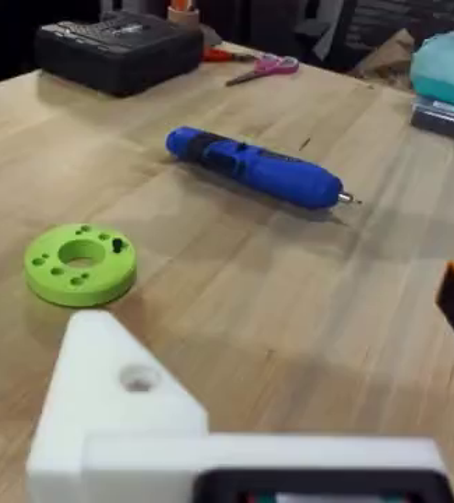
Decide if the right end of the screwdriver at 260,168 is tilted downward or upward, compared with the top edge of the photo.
Down.

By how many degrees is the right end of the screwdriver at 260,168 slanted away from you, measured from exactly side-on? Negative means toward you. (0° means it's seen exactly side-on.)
-20

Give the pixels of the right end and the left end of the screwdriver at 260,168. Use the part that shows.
354,202 and 168,135

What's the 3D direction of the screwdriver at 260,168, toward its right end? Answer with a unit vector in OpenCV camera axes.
[0.87, 0.38, -0.33]

